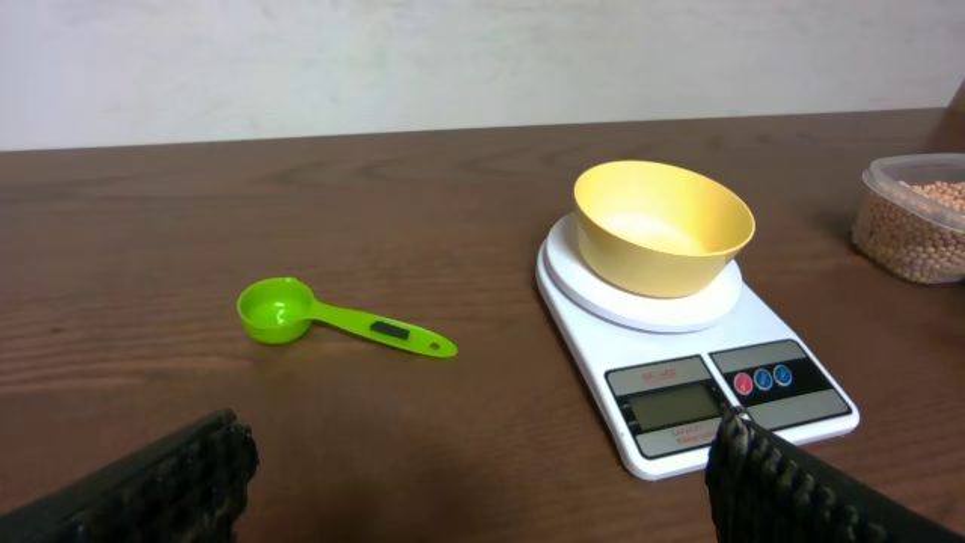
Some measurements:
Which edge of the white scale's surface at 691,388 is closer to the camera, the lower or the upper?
Lower
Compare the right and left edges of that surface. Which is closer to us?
Left
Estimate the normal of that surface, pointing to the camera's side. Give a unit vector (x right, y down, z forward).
[0.09, -0.71, -0.69]
